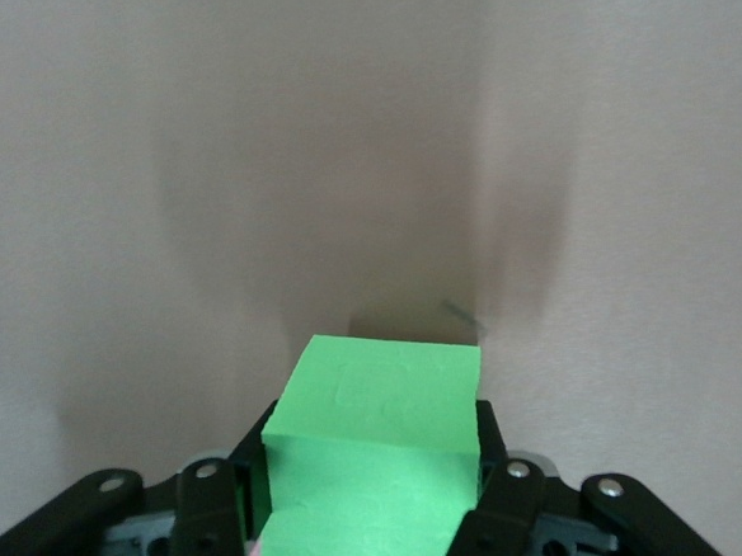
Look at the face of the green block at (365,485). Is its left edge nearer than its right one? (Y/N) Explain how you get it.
Normal (right, down, forward): (-0.15, 0.30, -0.94)
Result: N
